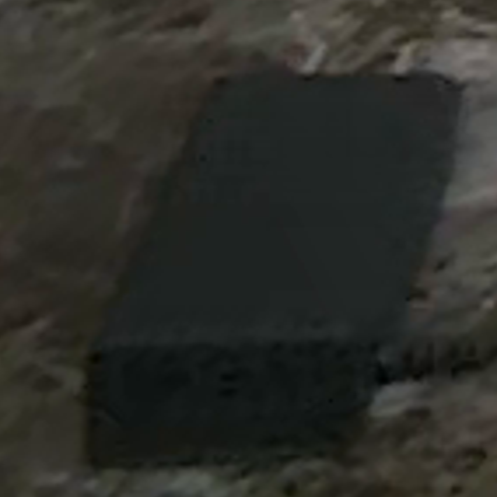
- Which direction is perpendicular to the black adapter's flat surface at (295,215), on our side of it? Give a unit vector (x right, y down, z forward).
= [-0.09, -0.66, -0.74]
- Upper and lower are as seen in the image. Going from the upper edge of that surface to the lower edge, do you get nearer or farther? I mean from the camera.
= Nearer.
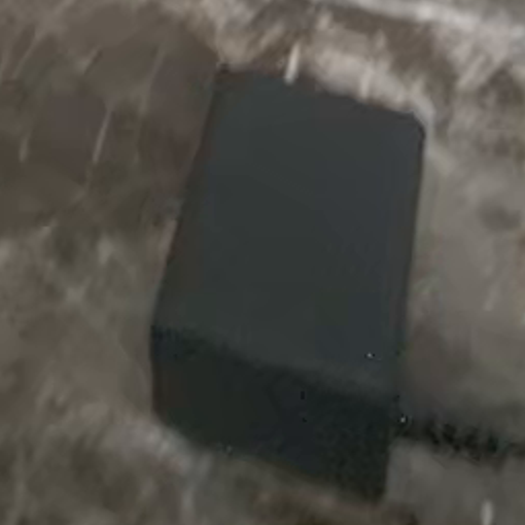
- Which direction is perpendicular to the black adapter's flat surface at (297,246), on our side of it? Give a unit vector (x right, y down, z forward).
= [0.01, -0.58, -0.81]
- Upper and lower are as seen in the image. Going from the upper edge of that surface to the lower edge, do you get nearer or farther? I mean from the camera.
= Nearer.
